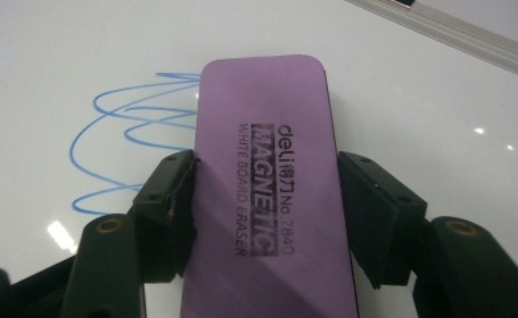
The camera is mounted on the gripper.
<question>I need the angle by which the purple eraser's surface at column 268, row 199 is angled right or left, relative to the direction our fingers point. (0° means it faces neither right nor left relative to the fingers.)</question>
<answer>left by 6 degrees</answer>
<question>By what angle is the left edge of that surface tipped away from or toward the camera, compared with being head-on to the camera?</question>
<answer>toward the camera by 2 degrees</answer>
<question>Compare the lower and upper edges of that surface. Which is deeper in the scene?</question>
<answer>the upper edge</answer>
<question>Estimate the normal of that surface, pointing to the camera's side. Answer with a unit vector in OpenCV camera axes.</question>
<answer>(0.00, -0.36, -0.93)</answer>
